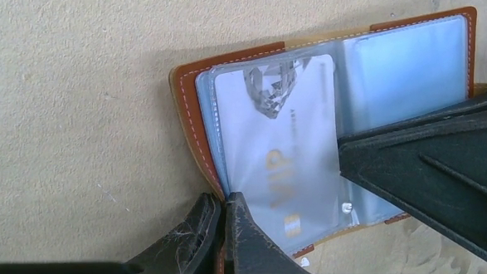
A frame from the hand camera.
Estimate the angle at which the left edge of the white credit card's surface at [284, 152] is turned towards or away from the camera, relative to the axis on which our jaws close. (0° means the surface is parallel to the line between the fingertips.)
25° towards.
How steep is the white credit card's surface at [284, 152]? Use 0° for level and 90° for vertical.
5°.
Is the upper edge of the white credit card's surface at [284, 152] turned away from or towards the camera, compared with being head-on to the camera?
Towards.
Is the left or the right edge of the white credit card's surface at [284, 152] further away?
Right.
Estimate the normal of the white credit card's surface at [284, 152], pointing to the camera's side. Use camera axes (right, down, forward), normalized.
(0.43, 0.19, -0.88)
